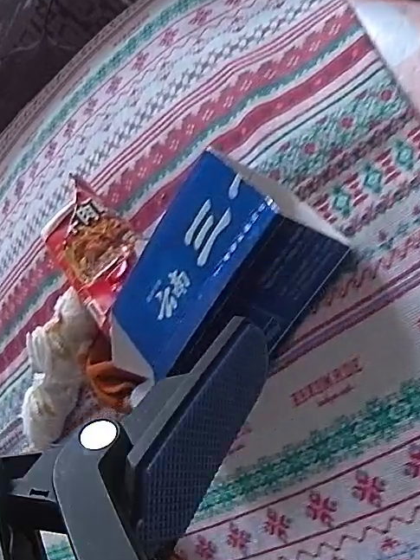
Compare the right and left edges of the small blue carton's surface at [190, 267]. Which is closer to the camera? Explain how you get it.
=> Normal (right, down, forward): x=-0.64, y=0.00, z=-0.77
Result: The right edge.
